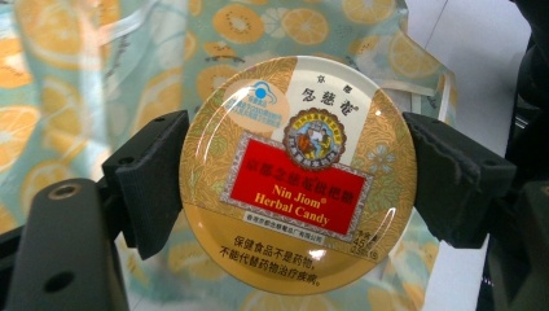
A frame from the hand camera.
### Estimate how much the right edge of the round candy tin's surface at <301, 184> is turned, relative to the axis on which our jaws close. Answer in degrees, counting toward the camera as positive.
-3

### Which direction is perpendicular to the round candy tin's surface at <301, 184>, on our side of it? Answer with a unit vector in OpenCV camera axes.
(0.06, 0.00, -1.00)

